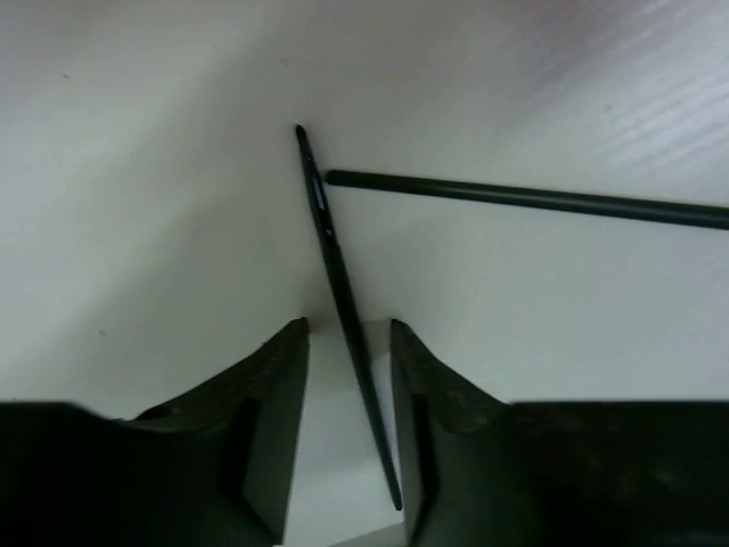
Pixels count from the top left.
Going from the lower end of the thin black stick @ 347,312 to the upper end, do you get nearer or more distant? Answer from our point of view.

Nearer.

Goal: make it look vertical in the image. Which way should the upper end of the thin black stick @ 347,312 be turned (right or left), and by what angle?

Turn it right by 15 degrees.

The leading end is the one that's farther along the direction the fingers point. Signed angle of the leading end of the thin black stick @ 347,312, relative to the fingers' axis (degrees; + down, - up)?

-68

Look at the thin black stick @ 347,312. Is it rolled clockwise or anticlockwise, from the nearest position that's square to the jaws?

Anticlockwise.

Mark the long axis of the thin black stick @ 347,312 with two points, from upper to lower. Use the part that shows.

299,125 and 399,510

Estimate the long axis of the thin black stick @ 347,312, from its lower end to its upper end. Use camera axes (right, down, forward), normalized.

x=-0.20, y=-0.87, z=-0.45

